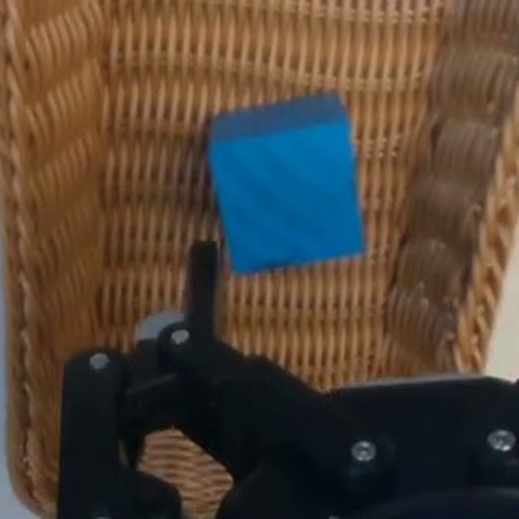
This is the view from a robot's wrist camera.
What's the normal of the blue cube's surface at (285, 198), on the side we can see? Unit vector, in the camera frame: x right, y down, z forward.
(-0.02, 0.35, -0.94)
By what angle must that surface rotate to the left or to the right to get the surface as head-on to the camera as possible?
0 degrees
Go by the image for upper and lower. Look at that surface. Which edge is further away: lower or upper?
lower
